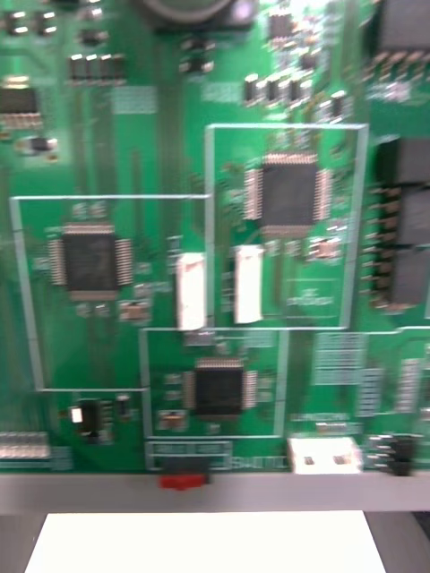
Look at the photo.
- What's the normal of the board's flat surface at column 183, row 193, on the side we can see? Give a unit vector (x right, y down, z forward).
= x=0.02, y=0.26, z=-0.97
